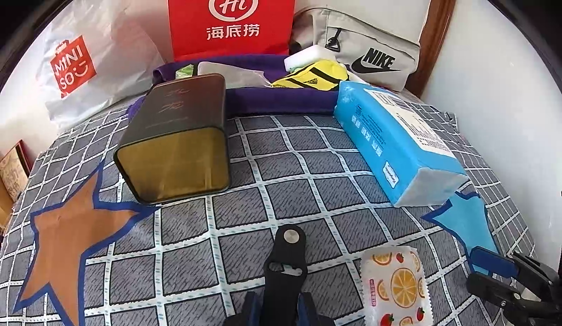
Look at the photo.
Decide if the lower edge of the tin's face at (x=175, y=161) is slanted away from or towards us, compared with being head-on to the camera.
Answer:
Away
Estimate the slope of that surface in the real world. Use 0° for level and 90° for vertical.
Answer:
89°
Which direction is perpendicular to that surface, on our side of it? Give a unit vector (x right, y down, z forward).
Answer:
x=0.21, y=0.67, z=-0.72
